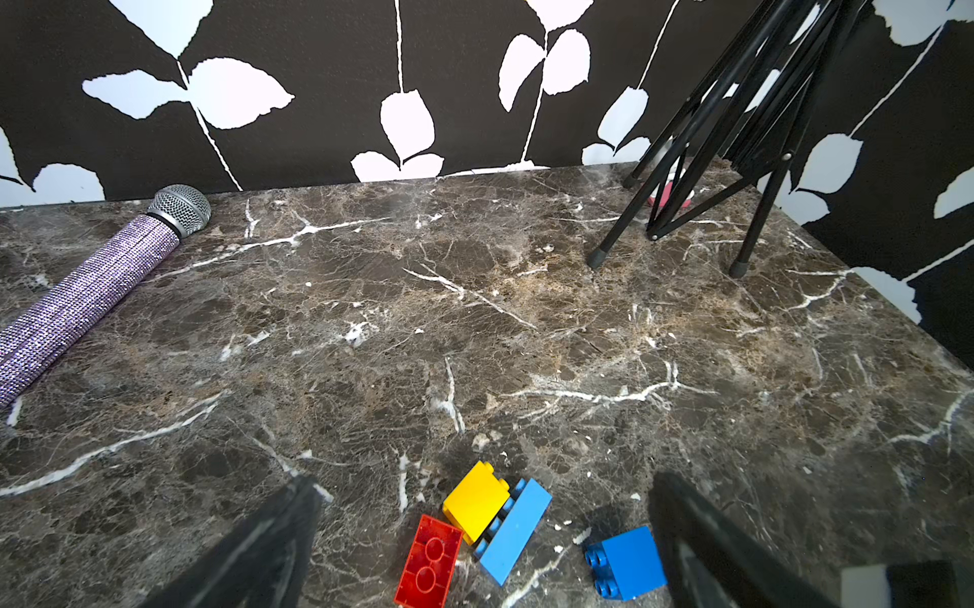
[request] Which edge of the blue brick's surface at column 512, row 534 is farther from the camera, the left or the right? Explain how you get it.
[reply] Normal (right, down, forward): [0.14, -0.61, -0.78]
Result: right
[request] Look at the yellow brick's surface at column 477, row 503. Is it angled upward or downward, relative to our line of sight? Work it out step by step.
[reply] Normal (right, down, forward): [0.14, -0.62, -0.78]
Result: up
